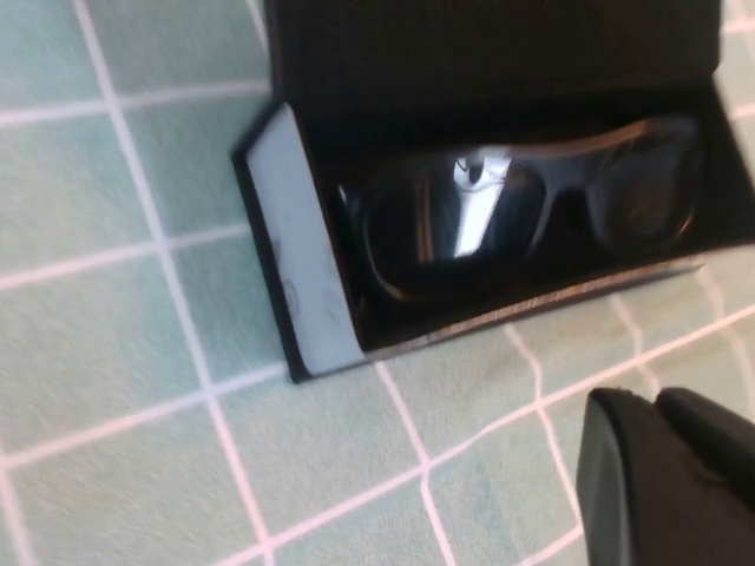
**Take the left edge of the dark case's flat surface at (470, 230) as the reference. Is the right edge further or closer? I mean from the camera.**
further

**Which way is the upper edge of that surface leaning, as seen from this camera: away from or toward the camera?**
away

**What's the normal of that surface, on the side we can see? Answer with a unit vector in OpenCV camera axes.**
(0.45, -0.09, -0.89)

